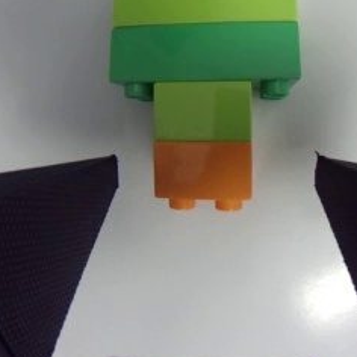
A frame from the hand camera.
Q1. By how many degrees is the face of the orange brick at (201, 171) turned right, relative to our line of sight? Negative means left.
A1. -7

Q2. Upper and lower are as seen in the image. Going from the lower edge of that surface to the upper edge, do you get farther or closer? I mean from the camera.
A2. Closer

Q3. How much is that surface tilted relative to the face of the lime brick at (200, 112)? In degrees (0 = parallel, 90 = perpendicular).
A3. 2°

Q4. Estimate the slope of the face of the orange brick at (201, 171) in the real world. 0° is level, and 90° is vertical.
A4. 2°

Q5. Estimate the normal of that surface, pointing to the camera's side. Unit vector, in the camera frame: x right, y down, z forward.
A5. [-0.19, 0.20, -0.96]

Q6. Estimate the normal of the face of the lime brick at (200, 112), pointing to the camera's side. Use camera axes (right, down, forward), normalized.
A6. [-0.19, 0.17, -0.97]

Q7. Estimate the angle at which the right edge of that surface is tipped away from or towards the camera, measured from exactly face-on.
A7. 8° towards the camera

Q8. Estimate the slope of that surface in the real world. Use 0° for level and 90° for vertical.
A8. 1°

